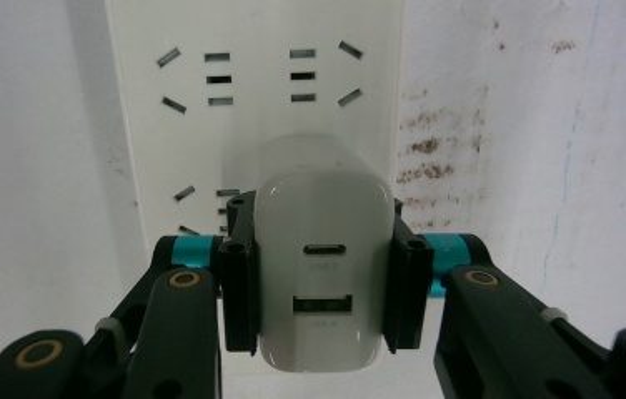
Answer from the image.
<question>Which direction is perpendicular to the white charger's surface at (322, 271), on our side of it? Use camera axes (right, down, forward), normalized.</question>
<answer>[0.11, 0.25, -0.96]</answer>
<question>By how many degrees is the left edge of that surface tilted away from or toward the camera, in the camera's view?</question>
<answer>8 degrees toward the camera</answer>
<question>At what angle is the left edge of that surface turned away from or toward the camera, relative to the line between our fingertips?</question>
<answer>0 degrees</answer>
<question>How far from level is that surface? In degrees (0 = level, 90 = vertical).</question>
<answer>3 degrees</answer>
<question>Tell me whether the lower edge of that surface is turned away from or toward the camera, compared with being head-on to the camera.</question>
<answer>away from the camera</answer>
